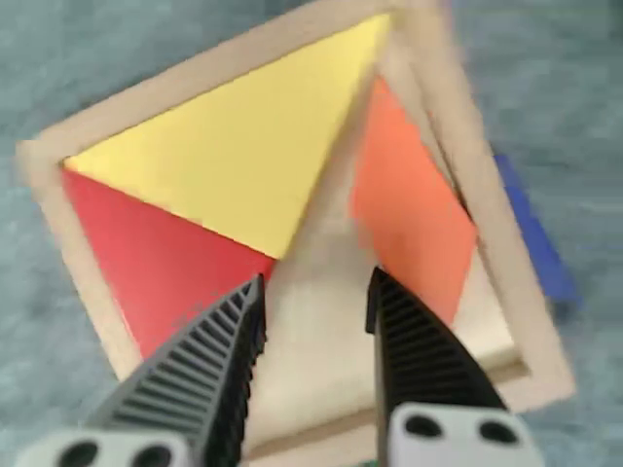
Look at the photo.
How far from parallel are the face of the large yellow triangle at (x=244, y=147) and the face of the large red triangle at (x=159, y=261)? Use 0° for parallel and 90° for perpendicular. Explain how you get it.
Normal (right, down, forward): (-0.09, 0.17, -0.98)
Other normal: (-0.11, 0.16, -0.98)
Result: 2°
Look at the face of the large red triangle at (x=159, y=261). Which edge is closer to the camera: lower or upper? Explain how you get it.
Normal (right, down, forward): (-0.11, 0.16, -0.98)
Result: the upper edge
